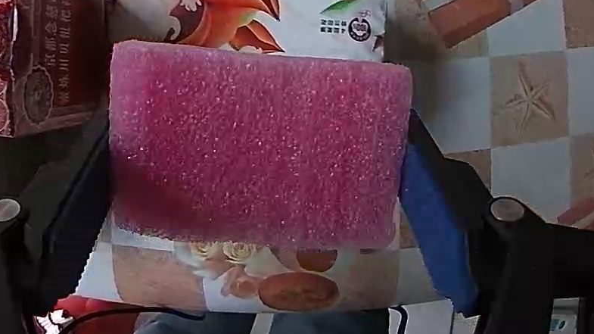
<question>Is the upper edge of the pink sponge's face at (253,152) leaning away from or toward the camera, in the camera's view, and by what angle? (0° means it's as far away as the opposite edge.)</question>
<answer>Toward the camera by 14 degrees.</answer>
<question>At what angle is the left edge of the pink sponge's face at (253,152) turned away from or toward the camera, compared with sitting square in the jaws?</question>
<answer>Away from the camera by 2 degrees.</answer>
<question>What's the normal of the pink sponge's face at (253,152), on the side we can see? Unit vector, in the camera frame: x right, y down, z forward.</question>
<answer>[0.06, 0.27, -0.96]</answer>
